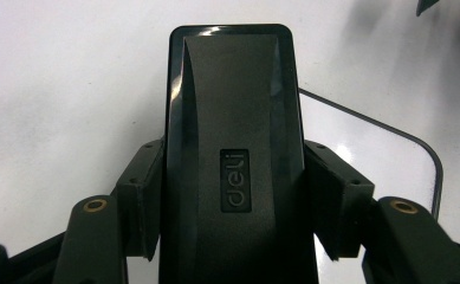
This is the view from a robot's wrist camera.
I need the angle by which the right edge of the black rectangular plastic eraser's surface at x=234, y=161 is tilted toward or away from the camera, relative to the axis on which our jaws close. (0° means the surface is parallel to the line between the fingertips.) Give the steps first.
Normal (right, down, forward): (0.06, -0.24, -0.97)
Line between the fingertips: (1.00, 0.00, 0.08)
Result: Toward the camera by 1 degree
